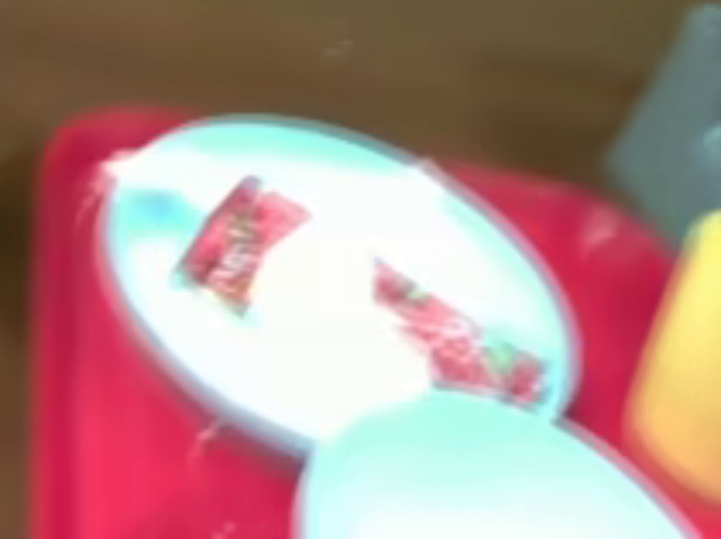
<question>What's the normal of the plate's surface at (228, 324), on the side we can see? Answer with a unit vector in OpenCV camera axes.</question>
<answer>(0.34, -0.73, -0.60)</answer>
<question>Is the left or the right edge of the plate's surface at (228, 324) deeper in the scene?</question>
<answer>Right.</answer>
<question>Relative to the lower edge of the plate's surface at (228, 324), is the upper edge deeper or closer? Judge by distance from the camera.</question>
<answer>Deeper.</answer>
